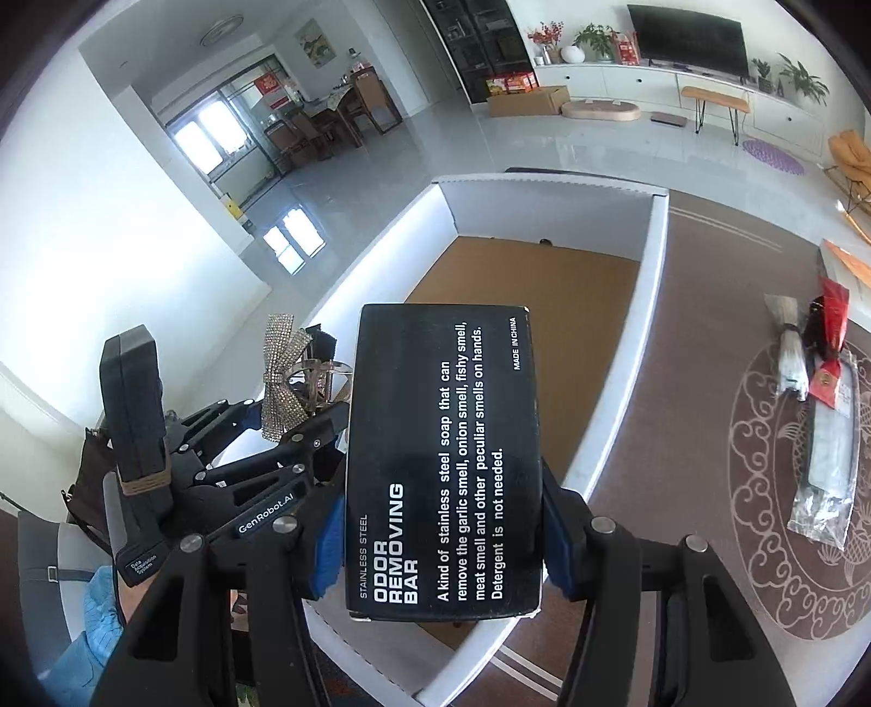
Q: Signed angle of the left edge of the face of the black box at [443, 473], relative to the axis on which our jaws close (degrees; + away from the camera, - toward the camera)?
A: -1
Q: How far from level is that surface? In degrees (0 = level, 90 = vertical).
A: 25°
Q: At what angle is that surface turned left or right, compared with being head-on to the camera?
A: right by 1°
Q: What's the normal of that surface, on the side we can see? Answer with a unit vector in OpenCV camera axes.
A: [0.00, -0.42, -0.91]
